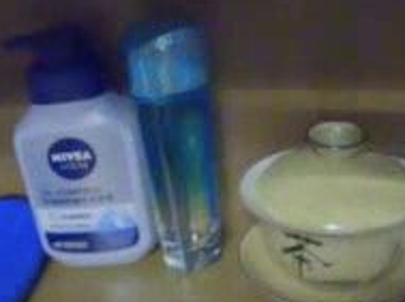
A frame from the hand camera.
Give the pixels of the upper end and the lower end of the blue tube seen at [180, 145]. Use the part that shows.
[165, 22] and [196, 270]

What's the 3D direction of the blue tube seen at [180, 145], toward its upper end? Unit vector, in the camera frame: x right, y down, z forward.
x=-0.08, y=-0.92, z=-0.39

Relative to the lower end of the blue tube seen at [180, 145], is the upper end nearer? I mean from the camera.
yes

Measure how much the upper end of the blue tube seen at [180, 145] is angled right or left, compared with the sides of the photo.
7° left

